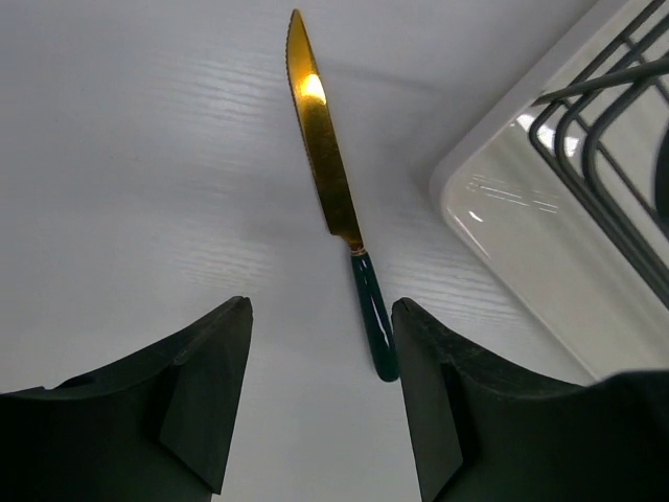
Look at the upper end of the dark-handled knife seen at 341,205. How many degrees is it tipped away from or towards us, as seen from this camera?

14 degrees towards us

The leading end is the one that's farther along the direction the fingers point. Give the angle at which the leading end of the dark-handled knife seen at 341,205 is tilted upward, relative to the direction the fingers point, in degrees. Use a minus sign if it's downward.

58

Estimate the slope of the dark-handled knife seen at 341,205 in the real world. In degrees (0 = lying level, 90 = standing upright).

2 degrees

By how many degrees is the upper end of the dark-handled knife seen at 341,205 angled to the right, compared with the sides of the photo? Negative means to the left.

-17

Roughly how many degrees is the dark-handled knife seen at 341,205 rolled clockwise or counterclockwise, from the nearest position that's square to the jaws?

20 degrees counterclockwise

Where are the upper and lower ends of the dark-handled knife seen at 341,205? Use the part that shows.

281,14 and 395,380

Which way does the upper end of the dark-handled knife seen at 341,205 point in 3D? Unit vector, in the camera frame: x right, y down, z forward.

(-0.30, -0.91, -0.30)

